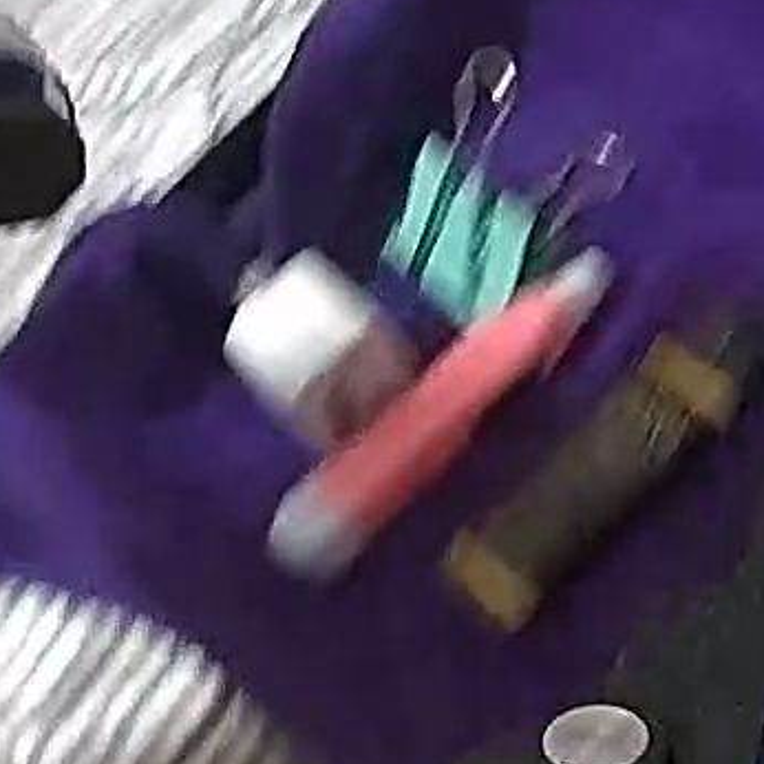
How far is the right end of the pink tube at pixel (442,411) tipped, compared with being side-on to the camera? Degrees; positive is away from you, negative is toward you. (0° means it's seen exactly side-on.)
7
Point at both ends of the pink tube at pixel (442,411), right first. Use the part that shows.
(607,259) and (281,564)
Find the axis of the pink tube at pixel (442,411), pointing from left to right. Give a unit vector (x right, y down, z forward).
[0.74, -0.66, 0.10]
